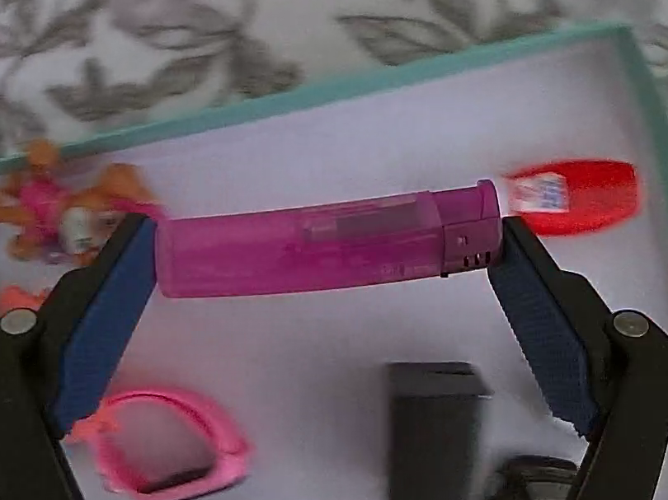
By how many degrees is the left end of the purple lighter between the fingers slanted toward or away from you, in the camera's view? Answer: 7 degrees away
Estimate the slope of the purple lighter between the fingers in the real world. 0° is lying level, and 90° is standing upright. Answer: 1 degree
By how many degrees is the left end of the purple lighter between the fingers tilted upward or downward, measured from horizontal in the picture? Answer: 6 degrees down
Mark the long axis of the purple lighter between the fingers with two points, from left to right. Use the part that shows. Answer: (x=155, y=260) and (x=501, y=225)
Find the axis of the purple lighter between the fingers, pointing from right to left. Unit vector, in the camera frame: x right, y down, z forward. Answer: (-0.99, 0.10, 0.11)
